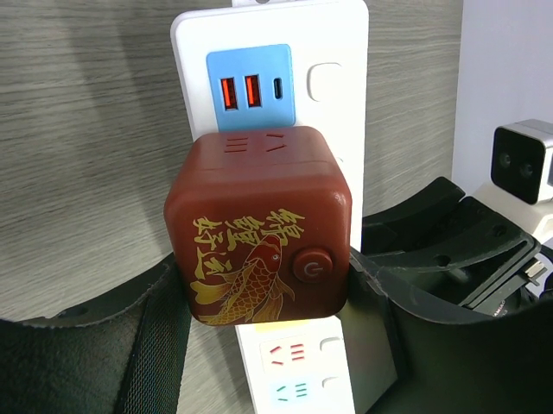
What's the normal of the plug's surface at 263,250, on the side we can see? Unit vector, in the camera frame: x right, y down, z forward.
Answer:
[0.06, 0.42, -0.90]
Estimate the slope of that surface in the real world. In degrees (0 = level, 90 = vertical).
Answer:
40°
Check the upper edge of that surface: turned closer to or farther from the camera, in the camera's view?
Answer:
Closer
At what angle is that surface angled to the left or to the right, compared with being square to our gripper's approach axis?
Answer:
Right by 3°
